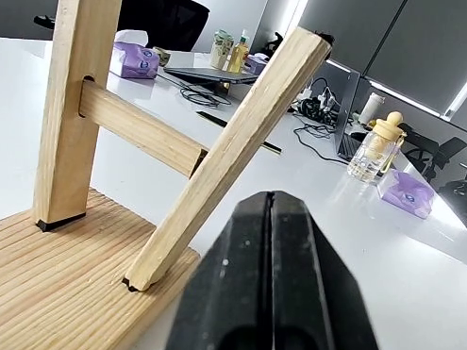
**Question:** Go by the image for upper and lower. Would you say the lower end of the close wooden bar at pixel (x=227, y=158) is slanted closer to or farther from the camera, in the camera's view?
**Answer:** farther

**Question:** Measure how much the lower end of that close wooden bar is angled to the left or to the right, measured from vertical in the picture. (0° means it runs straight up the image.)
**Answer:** 35° left

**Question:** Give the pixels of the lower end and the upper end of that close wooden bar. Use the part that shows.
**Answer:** (x=134, y=289) and (x=316, y=33)

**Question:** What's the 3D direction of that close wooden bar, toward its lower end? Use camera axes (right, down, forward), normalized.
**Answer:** x=-0.56, y=0.77, z=0.30

